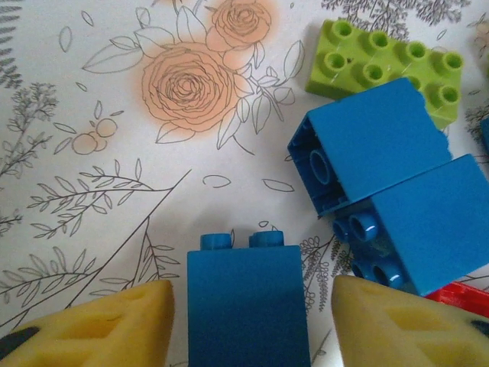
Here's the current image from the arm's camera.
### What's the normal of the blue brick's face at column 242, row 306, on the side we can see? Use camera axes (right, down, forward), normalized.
x=0.05, y=-0.26, z=-0.96

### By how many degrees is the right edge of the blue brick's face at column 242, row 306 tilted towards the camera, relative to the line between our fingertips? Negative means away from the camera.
-4

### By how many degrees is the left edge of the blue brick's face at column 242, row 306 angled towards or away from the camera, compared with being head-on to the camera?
3° towards the camera

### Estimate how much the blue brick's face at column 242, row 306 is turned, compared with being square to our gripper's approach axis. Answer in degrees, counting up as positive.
41

